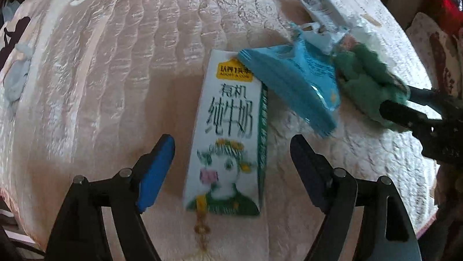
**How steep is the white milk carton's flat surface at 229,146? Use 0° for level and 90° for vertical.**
4 degrees.

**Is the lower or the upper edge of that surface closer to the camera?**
Lower.

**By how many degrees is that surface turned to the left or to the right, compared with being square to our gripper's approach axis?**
Right by 1 degree.

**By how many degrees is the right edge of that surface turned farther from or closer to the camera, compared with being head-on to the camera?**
Farther by 1 degree.

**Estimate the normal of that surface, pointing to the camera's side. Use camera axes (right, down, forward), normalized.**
x=0.03, y=-0.23, z=-0.97

